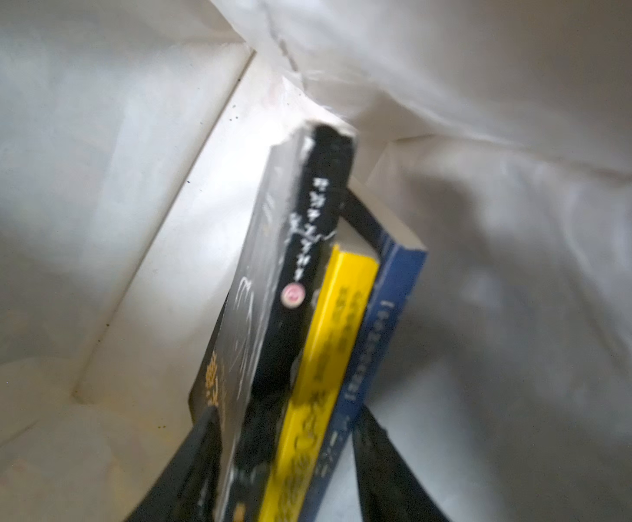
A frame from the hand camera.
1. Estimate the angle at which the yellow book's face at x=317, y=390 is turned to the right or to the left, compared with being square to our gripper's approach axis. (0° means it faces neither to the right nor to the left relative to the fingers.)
5 degrees right
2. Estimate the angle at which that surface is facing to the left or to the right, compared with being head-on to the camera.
15 degrees right
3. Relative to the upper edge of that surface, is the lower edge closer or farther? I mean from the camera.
Farther
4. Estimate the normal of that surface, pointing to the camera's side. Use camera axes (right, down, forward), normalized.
x=0.21, y=0.25, z=-0.94
